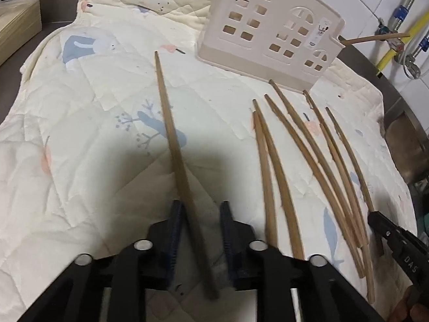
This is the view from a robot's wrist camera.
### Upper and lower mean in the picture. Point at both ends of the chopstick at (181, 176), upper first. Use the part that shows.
(155, 51) and (213, 299)

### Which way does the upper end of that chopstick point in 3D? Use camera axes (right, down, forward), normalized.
x=-0.28, y=-0.85, z=0.44

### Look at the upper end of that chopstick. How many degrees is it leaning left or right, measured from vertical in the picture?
13° left

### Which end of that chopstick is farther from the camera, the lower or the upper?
upper

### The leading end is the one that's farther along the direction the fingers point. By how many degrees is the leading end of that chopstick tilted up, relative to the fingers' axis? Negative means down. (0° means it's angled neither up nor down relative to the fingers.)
45

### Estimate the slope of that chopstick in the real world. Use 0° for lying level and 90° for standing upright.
0°

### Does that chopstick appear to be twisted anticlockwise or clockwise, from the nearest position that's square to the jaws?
anticlockwise

